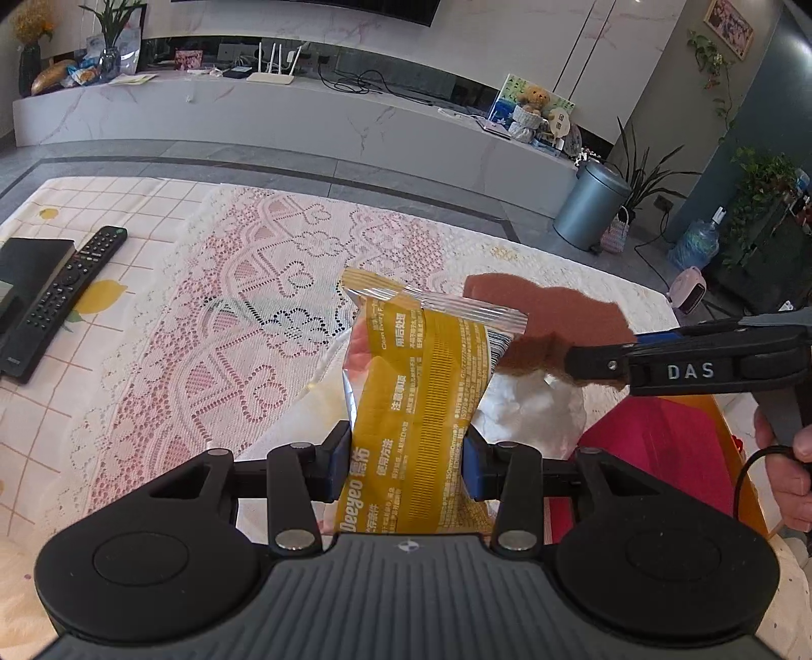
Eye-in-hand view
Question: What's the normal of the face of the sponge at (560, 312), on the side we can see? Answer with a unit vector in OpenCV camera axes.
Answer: (0.11, -0.74, -0.66)

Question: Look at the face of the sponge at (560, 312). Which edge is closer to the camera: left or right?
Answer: The left edge

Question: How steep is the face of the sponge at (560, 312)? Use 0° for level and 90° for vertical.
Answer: 11°

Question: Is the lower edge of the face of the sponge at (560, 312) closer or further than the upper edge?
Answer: Closer

